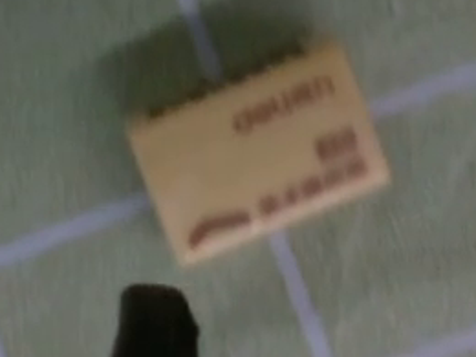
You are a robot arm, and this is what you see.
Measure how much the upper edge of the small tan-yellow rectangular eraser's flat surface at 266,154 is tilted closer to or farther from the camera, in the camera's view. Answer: 11 degrees closer.
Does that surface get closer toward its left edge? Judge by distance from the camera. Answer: Yes.
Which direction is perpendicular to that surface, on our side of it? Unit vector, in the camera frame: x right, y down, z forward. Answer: [0.18, 0.21, -0.96]
